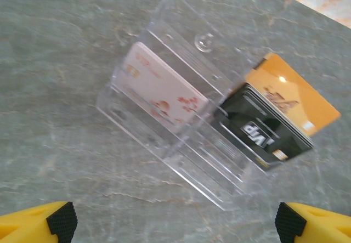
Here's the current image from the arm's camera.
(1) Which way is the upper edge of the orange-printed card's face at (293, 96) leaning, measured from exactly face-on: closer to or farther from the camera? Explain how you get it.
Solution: Normal (right, down, forward): [-0.22, 0.33, -0.92]
Result: Closer.
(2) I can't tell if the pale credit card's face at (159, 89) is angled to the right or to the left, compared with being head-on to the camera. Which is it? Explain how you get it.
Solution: Normal (right, down, forward): [-0.32, 0.51, -0.80]
Result: Left.
